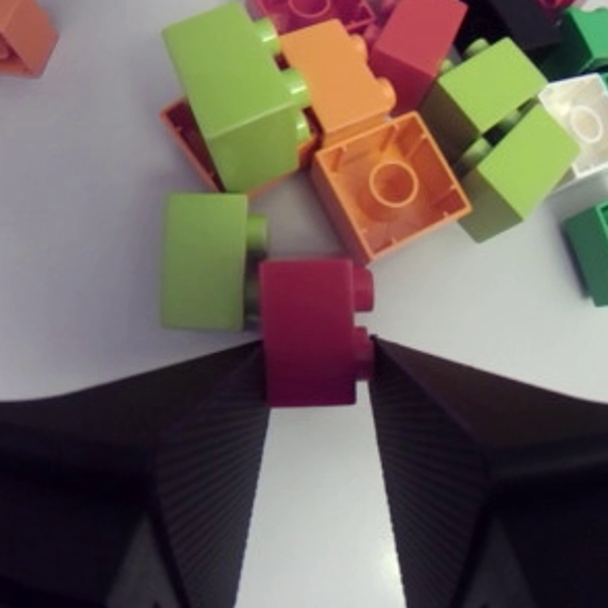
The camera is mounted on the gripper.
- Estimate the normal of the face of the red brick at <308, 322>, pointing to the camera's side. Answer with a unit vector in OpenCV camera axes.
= [-0.03, 0.06, -1.00]
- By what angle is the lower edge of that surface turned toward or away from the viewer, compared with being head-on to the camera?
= 6 degrees away from the viewer
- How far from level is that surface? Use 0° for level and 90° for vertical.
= 9 degrees
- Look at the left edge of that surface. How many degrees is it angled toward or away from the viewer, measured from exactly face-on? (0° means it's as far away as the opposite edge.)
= 1 degree away from the viewer
